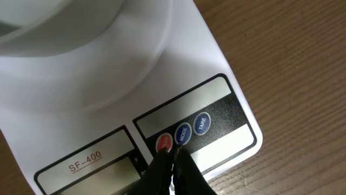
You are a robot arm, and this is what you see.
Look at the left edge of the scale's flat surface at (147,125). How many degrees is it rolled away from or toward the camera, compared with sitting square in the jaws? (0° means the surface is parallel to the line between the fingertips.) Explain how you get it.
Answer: Normal (right, down, forward): x=0.06, y=0.09, z=-0.99
Line between the fingertips: x=1.00, y=0.01, z=-0.01
Result: 4° toward
